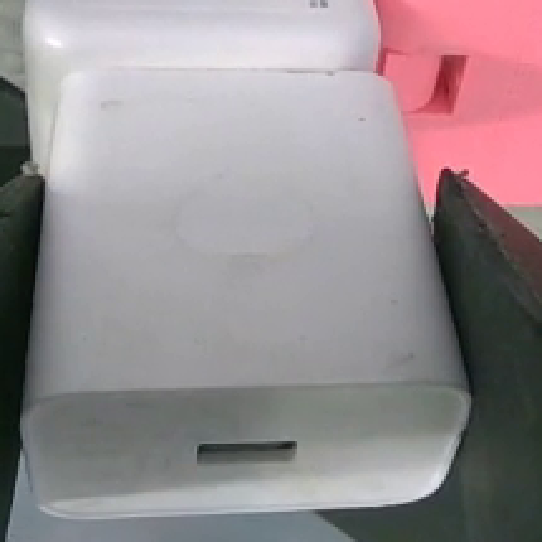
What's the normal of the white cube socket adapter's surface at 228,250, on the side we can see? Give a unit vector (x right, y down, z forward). [0.07, -0.53, -0.85]
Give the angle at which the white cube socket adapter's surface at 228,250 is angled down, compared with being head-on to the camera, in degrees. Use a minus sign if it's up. -33
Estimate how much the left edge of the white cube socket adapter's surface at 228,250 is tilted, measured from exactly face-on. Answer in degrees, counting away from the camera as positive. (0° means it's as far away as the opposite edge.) -3
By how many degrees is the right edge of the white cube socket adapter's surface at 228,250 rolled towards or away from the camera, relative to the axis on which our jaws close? 5° away from the camera.
